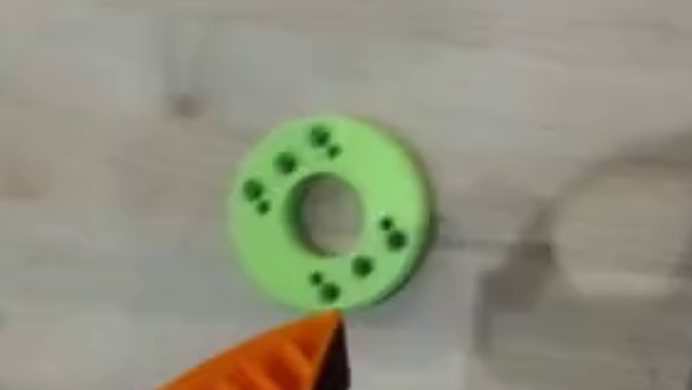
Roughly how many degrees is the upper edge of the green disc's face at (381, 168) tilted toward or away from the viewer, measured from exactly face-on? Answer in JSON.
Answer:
{"direction": "away", "degrees": 3}
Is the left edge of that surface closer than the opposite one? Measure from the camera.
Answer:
nope
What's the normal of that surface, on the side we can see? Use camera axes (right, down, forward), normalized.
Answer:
[-0.29, -0.02, -0.96]
